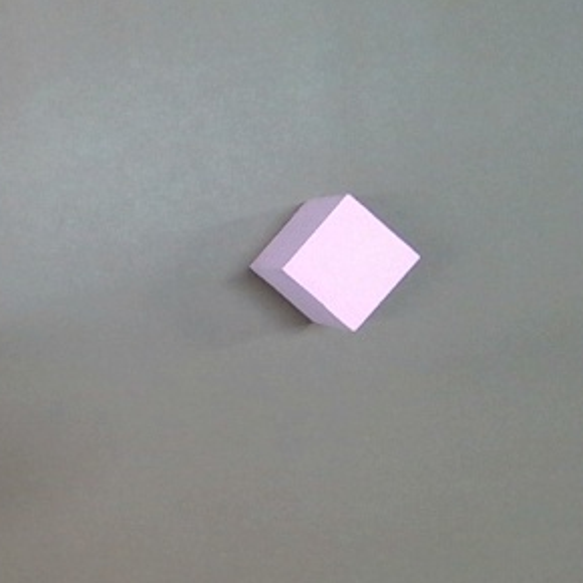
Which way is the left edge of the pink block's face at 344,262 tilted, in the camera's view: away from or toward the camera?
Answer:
Toward
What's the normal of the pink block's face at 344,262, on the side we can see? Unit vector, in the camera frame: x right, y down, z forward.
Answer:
x=0.33, y=0.06, z=-0.94
